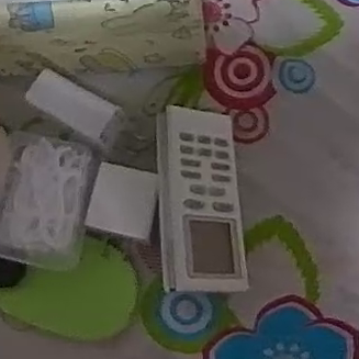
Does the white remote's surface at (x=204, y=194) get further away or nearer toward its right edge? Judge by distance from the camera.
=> further away
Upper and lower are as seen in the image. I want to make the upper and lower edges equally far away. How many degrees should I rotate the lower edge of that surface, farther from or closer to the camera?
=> turn it 15 degrees farther from the camera
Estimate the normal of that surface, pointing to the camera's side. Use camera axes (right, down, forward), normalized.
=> x=0.46, y=-0.24, z=-0.85
